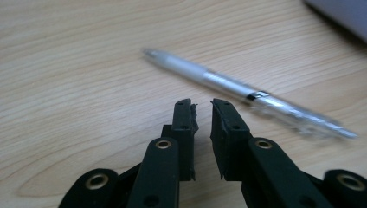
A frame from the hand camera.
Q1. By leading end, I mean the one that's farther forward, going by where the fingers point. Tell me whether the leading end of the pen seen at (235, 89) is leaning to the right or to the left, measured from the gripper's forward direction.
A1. To the left.

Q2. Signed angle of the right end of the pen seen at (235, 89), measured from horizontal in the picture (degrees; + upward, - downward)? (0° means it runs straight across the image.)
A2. -24

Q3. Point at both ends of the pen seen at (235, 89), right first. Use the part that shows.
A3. (352, 141) and (142, 49)

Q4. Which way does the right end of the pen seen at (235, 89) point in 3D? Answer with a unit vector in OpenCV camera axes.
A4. (0.89, 0.42, -0.18)

